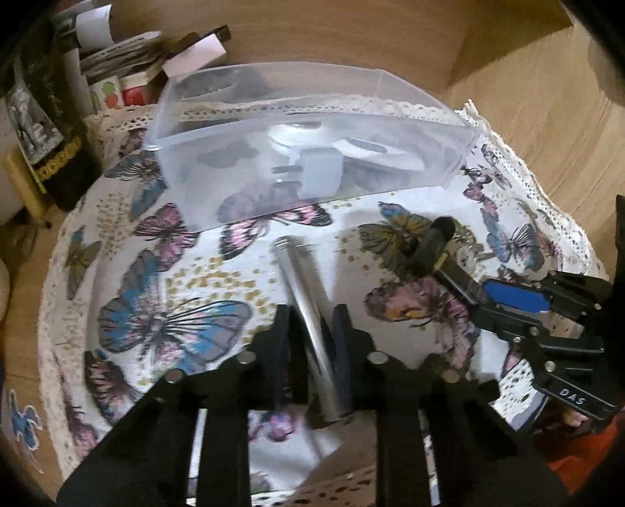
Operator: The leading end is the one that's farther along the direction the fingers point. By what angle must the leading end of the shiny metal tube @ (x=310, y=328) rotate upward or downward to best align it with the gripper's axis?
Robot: turn it downward by 44 degrees
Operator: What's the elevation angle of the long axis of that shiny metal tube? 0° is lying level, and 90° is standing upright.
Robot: 1 degree
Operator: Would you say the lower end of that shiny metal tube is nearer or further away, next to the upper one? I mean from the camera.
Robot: nearer
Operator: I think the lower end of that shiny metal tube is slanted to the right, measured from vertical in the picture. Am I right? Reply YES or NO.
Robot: YES
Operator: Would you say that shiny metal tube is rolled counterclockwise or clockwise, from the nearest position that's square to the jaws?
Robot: counterclockwise
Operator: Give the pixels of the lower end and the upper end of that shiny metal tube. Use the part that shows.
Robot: (x=337, y=420) and (x=286, y=235)
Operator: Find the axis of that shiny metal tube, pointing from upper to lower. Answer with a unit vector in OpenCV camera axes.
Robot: (0.26, 0.84, -0.48)
